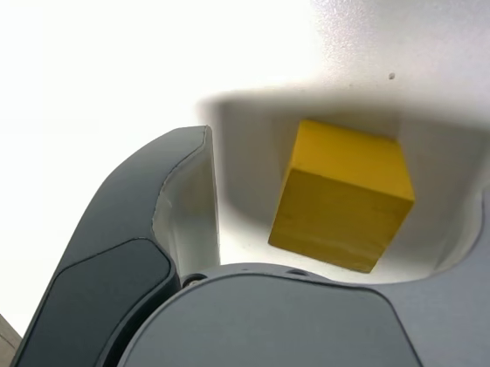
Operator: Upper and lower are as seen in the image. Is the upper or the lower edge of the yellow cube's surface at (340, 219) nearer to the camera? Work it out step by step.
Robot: Normal (right, down, forward): x=-0.17, y=0.51, z=-0.84
Result: The upper edge.
